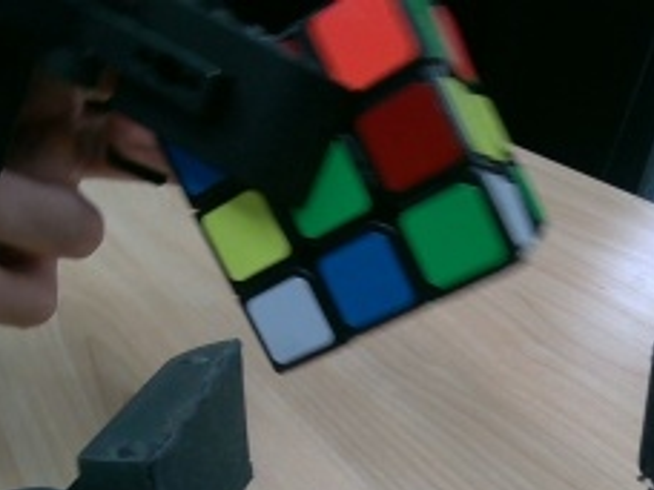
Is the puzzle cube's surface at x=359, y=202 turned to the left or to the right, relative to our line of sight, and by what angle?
to the left by 19°

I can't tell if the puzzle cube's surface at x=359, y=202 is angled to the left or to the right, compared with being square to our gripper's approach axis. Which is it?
to the left

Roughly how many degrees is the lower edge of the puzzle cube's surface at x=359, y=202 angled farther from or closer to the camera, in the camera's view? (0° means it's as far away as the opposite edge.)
farther from the camera by 4°

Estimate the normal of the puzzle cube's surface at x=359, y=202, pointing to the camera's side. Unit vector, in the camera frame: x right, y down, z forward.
(-0.37, 0.13, -0.92)

